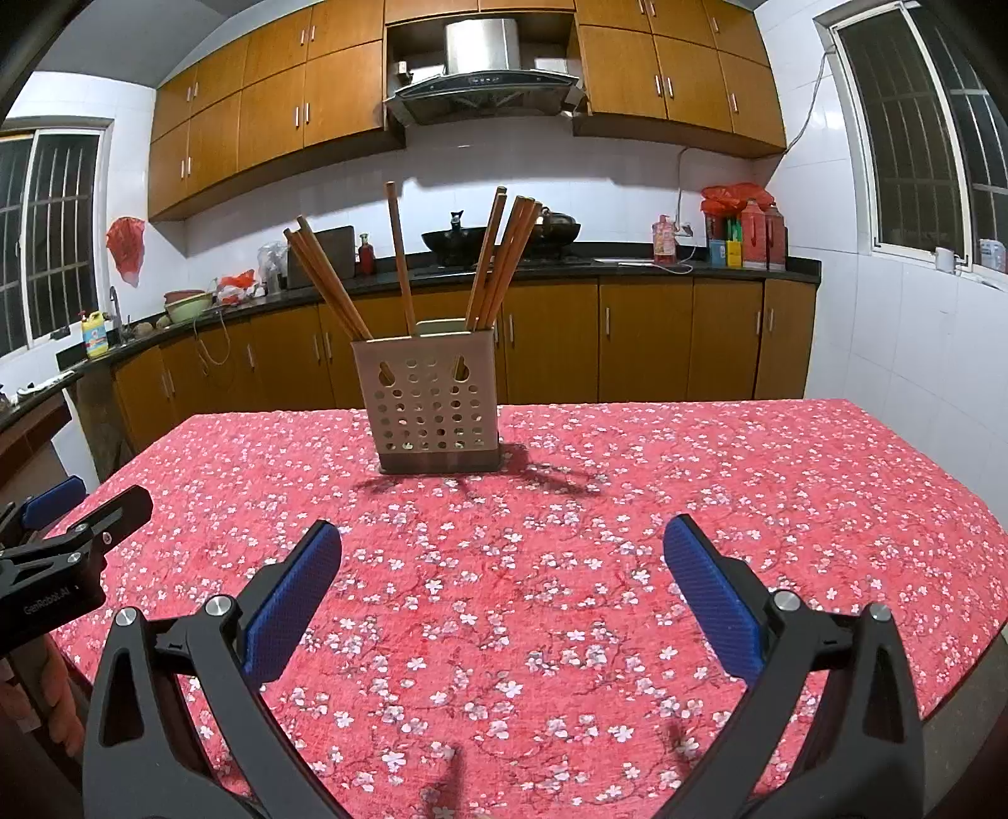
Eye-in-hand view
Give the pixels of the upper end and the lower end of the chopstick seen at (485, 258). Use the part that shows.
(504, 186) and (467, 330)
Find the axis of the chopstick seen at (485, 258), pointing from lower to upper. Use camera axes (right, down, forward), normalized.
[0.25, -0.72, -0.65]
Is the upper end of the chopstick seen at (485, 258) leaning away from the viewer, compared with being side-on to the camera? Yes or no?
no
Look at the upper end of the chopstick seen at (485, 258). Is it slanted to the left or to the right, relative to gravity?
right
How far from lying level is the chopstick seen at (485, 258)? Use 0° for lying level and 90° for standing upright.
65 degrees
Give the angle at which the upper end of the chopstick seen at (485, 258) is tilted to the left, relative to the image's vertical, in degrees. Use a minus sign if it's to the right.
-14
